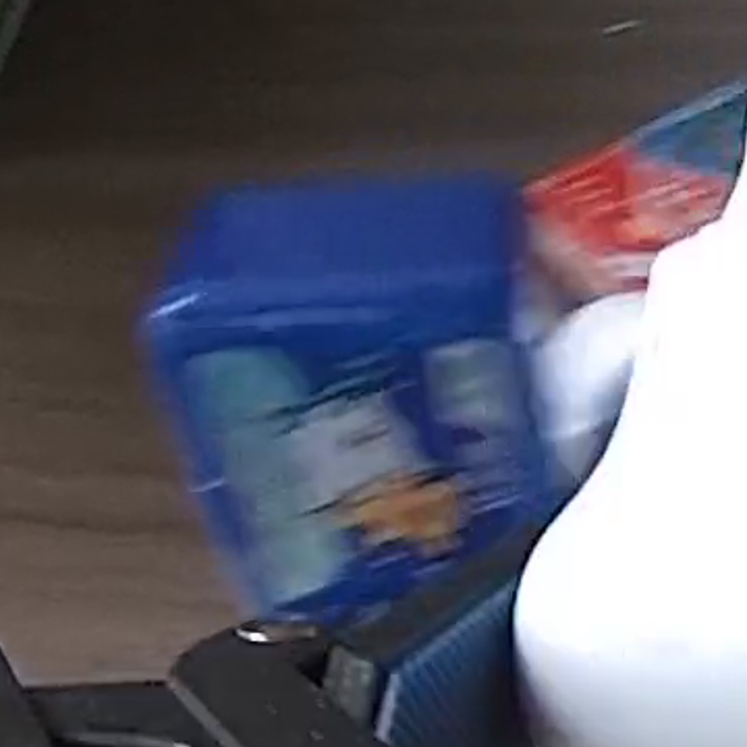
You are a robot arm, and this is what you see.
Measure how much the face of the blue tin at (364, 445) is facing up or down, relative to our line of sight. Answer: Down by 45°
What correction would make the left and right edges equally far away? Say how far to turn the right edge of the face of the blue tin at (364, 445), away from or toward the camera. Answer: Turn it away from the camera by 9°
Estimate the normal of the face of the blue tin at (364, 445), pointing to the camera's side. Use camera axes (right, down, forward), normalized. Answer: x=-0.11, y=0.68, z=-0.73
